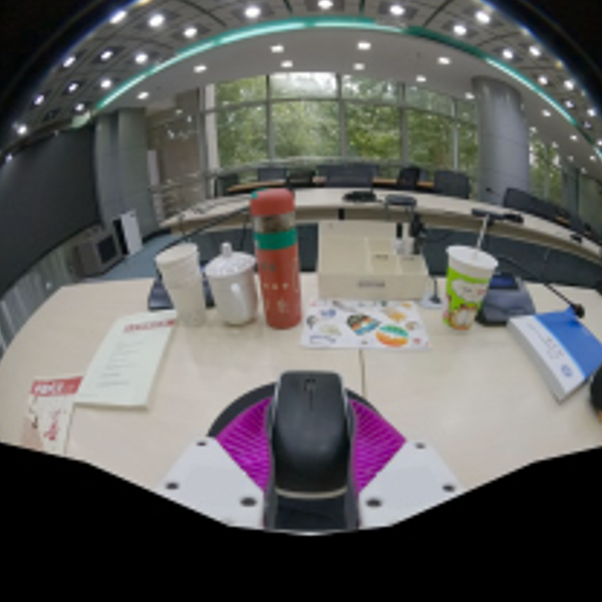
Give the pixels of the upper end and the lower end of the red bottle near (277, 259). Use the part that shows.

(272, 190) and (284, 328)

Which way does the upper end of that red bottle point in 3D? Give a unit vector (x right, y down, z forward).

(-0.05, -0.88, -0.47)

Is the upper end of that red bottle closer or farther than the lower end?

closer

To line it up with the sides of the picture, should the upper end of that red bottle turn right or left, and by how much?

turn it right by 5 deg

